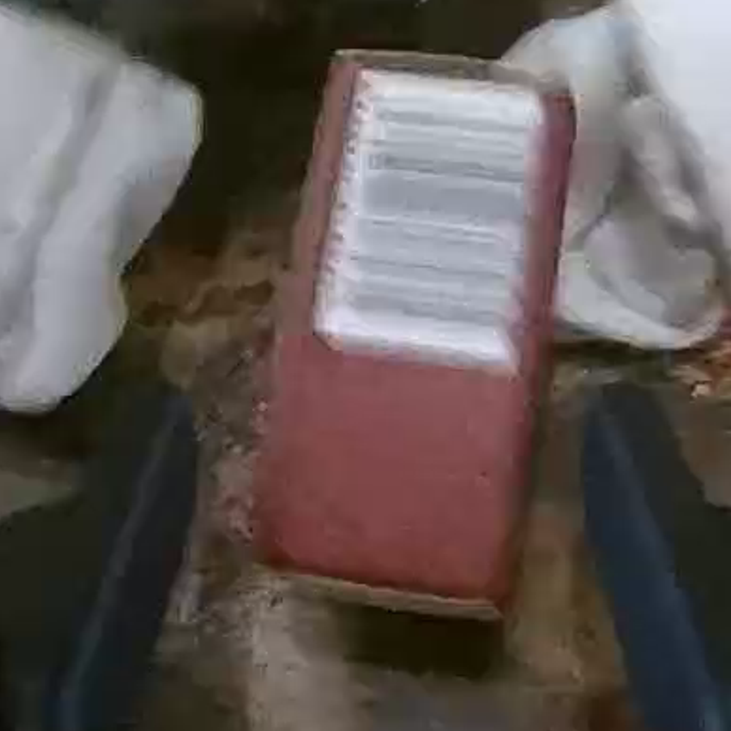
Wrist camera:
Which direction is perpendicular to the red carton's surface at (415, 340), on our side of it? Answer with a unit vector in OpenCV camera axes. [-0.11, -0.11, -0.99]
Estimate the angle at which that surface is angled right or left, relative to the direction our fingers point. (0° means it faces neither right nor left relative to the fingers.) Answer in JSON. {"direction": "left", "degrees": 7}
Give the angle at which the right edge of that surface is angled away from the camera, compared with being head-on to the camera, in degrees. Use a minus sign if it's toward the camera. -4
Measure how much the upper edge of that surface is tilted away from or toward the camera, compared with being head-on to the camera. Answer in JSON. {"direction": "away", "degrees": 8}
